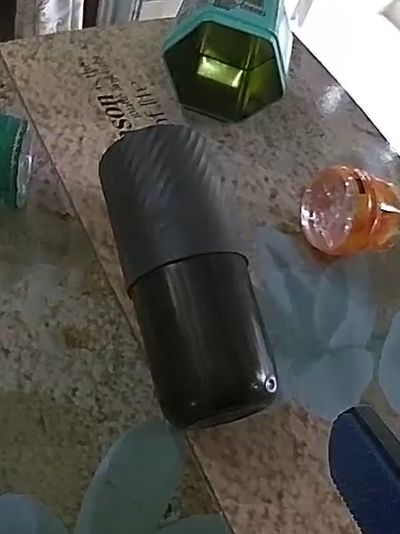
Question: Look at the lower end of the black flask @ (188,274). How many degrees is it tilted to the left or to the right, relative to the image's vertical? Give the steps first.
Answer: Ends: lower (217,424); upper (155,125)
Result: 12 degrees to the right

